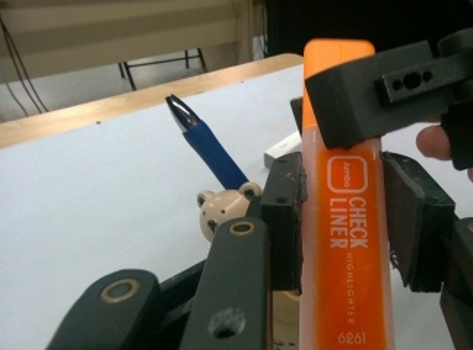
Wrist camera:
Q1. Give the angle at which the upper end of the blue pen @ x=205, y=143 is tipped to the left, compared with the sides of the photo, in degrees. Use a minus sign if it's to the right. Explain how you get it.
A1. Ends: upper x=169, y=96; lower x=239, y=187
Result: 38

